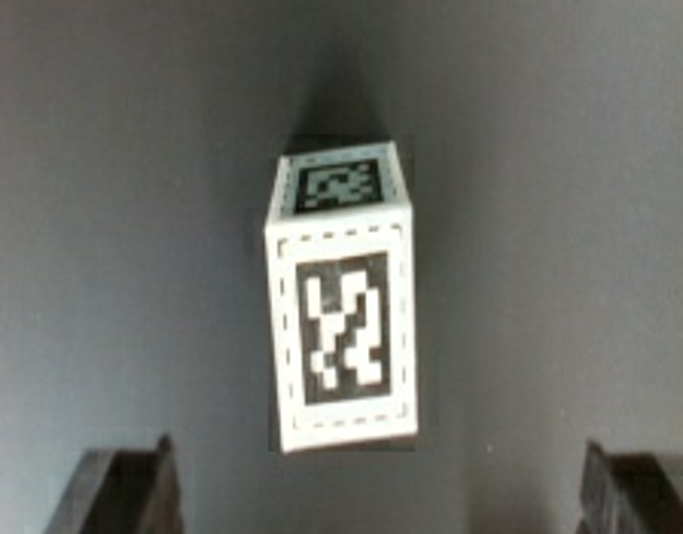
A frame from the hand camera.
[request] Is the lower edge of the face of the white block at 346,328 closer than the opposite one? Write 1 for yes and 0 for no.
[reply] 0
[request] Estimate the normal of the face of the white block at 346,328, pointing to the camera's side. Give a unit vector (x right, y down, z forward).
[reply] [0.02, 0.39, -0.92]
